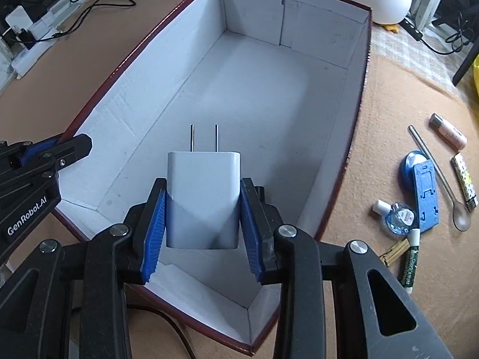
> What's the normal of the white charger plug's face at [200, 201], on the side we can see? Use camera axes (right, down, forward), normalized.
x=0.13, y=-0.01, z=-0.99
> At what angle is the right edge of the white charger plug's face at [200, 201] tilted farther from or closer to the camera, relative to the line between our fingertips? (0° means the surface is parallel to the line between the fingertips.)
2° closer
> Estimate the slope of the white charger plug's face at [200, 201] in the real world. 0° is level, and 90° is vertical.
17°
